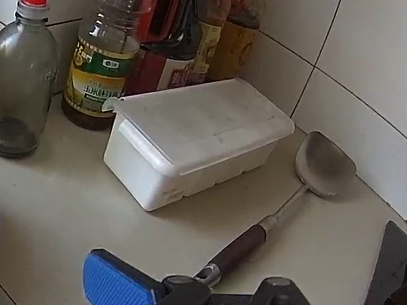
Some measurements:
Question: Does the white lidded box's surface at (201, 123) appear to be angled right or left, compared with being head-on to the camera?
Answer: right

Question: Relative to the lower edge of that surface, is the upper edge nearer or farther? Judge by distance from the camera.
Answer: farther

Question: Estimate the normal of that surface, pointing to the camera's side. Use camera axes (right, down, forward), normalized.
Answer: x=0.41, y=-0.76, z=-0.50

